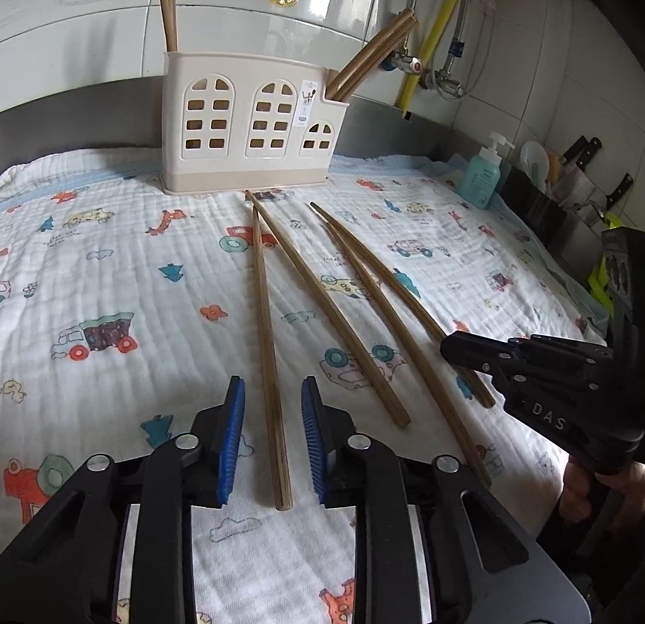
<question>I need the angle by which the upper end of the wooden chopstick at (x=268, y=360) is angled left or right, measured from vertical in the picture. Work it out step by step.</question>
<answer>Ends: upper (x=254, y=207); lower (x=283, y=510)
Result: left by 6 degrees</answer>
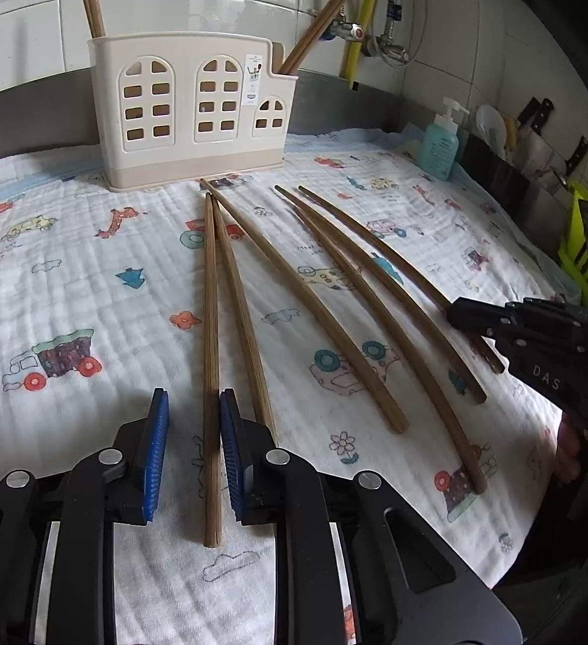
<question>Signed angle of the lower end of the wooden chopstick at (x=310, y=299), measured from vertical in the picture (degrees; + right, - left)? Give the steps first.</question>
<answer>Ends: lower (x=403, y=431); upper (x=201, y=179)
Result: 39</answer>
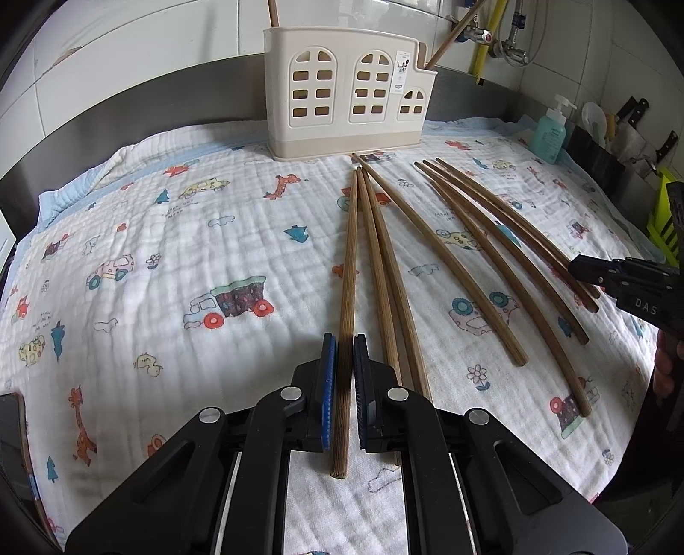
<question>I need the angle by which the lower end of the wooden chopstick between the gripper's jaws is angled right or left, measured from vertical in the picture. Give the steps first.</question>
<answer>Ends: lower (x=337, y=477); upper (x=354, y=171)
Result: left by 3 degrees</answer>
